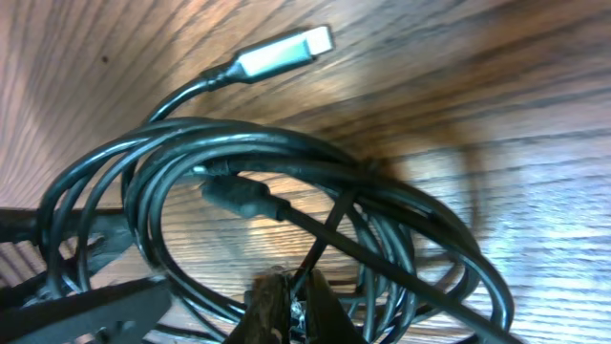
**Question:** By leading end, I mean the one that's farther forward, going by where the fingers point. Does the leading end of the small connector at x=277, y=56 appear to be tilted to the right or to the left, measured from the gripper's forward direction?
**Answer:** To the left

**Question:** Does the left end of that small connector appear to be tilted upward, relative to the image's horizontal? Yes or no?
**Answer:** No

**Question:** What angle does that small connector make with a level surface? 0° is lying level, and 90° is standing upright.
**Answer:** 6 degrees

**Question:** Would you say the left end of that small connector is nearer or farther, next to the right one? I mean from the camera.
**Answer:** Farther

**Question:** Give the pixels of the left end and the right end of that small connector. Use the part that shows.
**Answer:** x=224, y=75 and x=332, y=37

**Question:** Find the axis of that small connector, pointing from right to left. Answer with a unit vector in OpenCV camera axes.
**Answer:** x=-0.89, y=0.14, z=0.43

